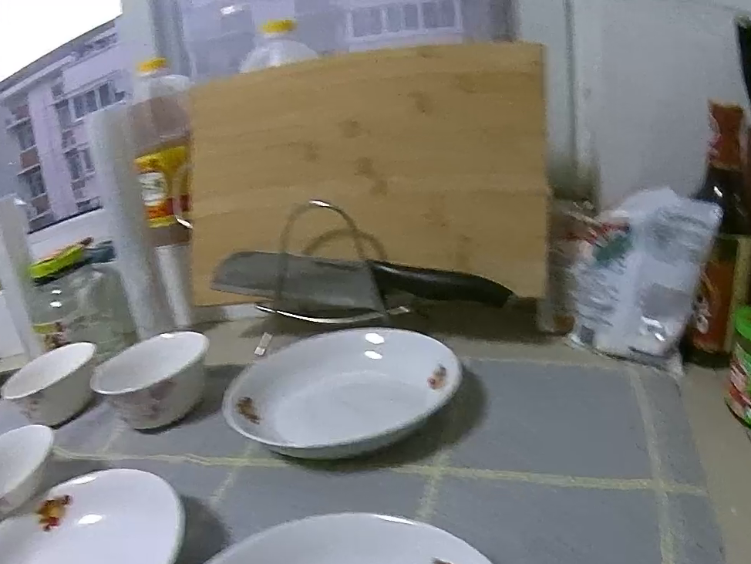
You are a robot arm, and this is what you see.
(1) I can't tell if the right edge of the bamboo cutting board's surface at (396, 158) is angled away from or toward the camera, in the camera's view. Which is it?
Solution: Toward the camera.
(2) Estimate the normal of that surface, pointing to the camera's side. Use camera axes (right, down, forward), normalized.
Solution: (-0.25, 0.01, -0.97)
